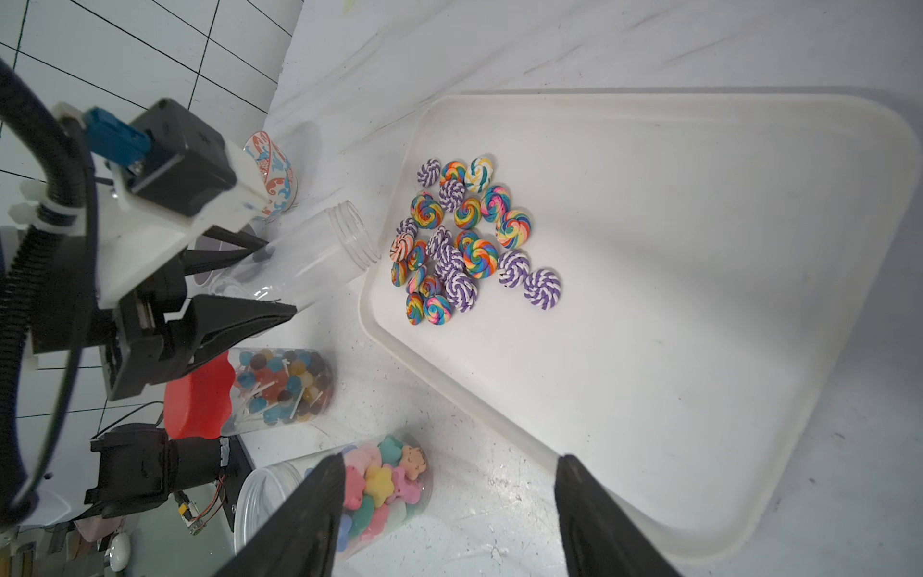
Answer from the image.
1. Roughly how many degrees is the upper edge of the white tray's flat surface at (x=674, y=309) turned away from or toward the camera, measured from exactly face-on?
Away from the camera by 6 degrees
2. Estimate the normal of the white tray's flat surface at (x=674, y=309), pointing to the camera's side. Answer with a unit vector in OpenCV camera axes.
[-0.56, -0.15, -0.82]
